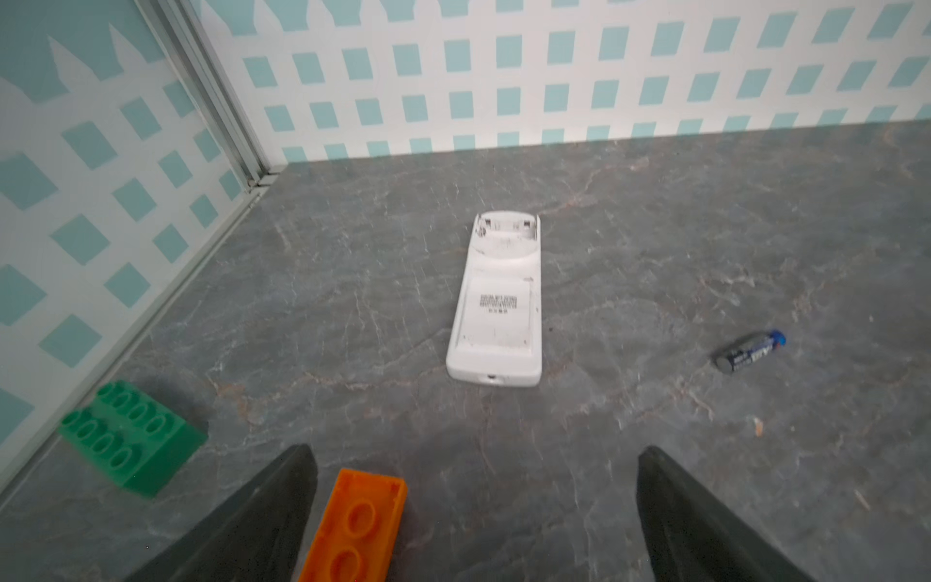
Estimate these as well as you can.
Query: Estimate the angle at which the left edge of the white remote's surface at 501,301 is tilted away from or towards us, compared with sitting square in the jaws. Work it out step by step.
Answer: Normal (right, down, forward): [-0.04, -0.69, -0.72]
Line between the fingertips: [1.00, 0.00, -0.01]
Result: Away from us by 2°
